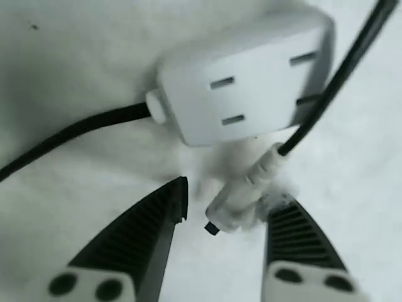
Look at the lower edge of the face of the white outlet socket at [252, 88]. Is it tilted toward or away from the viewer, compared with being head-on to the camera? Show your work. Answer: Normal (right, down, forward): [-0.06, 0.58, -0.81]
Result: away from the viewer
